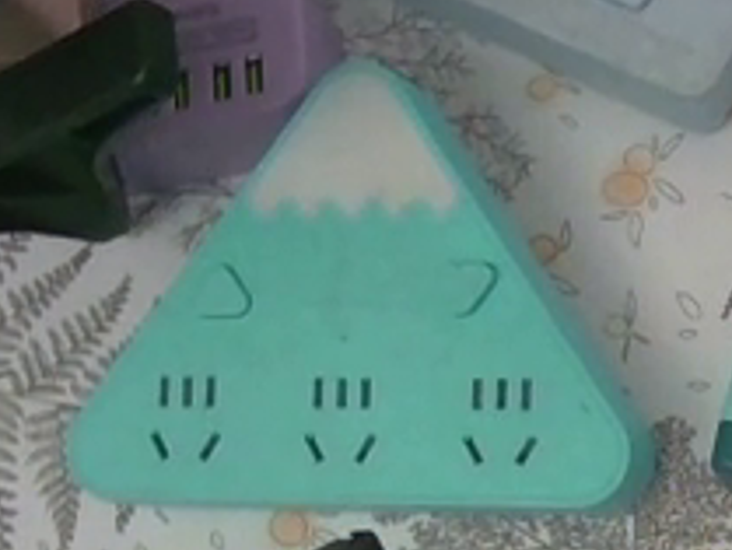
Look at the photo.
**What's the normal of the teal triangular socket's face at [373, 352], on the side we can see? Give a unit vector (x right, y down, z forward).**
[-0.39, -0.17, -0.91]

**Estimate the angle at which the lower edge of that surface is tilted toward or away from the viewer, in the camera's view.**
7 degrees toward

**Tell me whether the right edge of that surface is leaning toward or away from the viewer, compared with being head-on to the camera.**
toward

